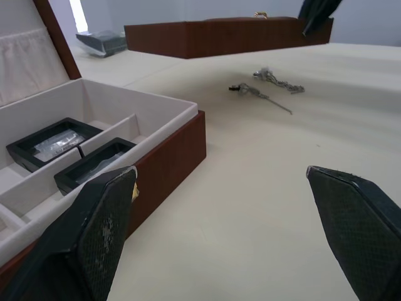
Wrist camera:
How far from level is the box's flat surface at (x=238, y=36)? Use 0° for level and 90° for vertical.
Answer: 88 degrees
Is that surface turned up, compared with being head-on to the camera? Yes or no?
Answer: no
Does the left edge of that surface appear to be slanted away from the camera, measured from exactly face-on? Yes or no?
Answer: no
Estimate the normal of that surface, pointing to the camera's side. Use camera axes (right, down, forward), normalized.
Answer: [0.54, 0.43, -0.72]
